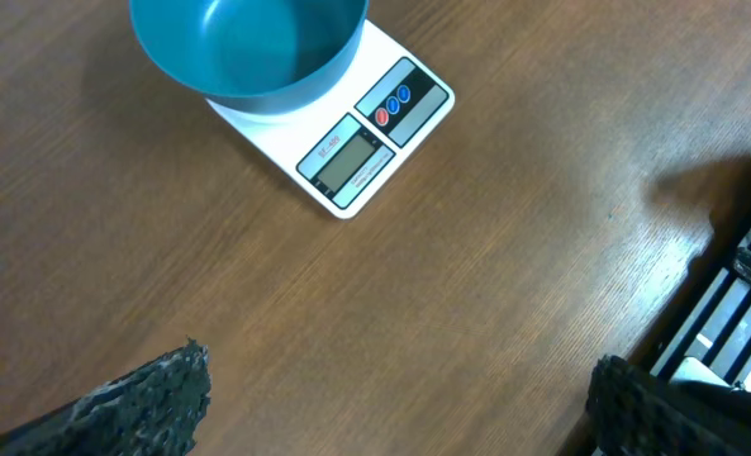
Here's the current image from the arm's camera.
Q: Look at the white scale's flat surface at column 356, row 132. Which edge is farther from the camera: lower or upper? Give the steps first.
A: Normal (right, down, forward): [0.01, -0.14, -0.99]
Result: the upper edge
